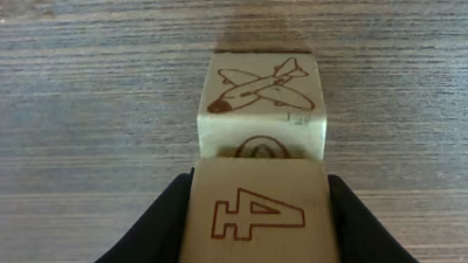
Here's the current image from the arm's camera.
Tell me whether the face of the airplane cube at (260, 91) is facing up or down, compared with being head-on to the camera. up
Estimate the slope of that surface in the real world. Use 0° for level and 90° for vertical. 89°
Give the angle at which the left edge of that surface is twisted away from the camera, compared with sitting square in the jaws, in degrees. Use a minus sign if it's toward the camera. 0
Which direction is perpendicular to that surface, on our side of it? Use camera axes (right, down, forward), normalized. (-0.04, -0.73, -0.68)
